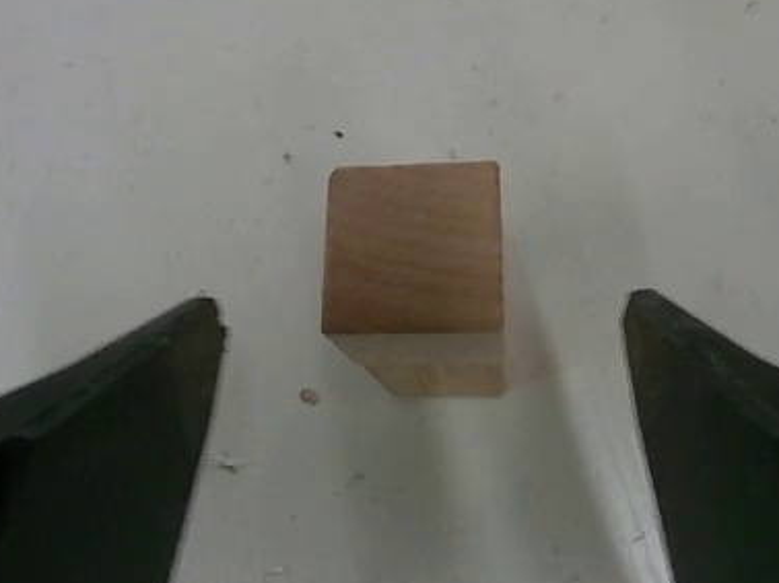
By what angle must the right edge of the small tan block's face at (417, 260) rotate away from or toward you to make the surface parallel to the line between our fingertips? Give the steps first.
Normal (right, down, forward): (-0.14, -0.26, -0.96)
Line between the fingertips: (1.00, -0.01, -0.08)
Result: turn it 3 degrees away from me

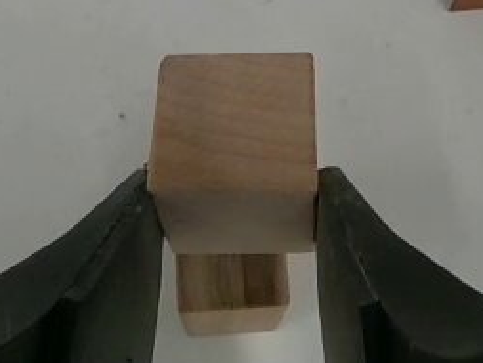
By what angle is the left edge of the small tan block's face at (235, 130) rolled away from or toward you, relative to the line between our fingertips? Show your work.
Normal (right, down, forward): (-0.08, -0.41, -0.91)
Line between the fingertips: (1.00, -0.01, -0.04)
Result: 2 degrees away from me

